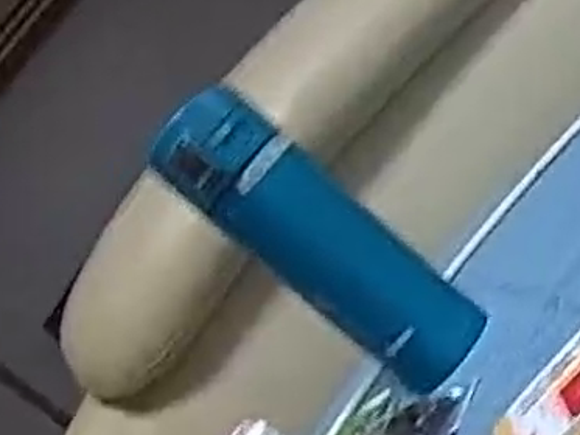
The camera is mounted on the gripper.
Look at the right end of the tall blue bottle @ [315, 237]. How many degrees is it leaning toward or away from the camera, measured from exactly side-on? 6° away from the camera
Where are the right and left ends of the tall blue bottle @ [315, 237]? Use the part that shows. [458, 365] and [177, 110]
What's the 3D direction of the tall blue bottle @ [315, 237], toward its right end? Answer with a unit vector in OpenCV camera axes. [0.75, 0.66, 0.07]
